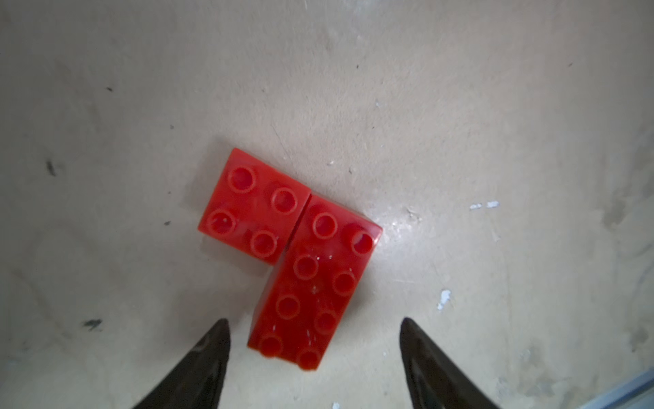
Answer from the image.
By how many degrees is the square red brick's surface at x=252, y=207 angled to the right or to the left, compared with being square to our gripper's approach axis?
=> 7° to the right.
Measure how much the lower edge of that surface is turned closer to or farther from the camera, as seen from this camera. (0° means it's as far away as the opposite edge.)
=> 10° farther from the camera.
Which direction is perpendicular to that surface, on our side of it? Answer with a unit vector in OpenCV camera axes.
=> x=0.18, y=0.16, z=-0.97
